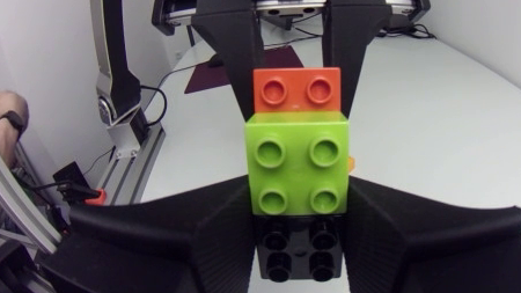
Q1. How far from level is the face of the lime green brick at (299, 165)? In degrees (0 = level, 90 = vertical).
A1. 65°

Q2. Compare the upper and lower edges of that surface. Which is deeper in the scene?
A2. lower

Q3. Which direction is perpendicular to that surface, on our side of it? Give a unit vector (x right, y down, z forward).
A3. [-0.11, 0.23, -0.97]

